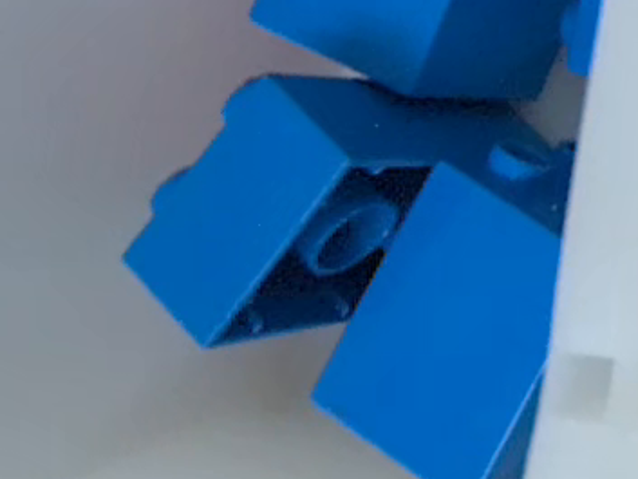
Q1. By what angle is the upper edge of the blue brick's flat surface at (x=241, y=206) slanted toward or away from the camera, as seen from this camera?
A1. 1 degree toward the camera.

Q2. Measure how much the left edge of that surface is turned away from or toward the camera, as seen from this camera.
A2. 42 degrees away from the camera.

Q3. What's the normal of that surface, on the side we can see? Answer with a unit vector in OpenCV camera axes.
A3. [-0.64, 0.04, -0.76]

